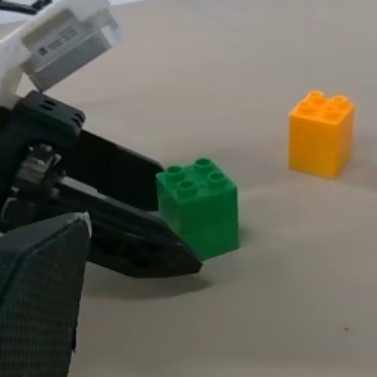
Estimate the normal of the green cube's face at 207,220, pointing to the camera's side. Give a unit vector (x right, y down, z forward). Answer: (0.31, 0.49, -0.81)
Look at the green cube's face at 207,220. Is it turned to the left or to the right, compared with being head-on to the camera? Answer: to the right
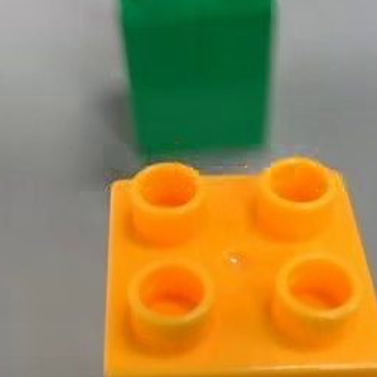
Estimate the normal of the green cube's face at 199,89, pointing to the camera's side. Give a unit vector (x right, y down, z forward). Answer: (0.06, 0.66, -0.75)
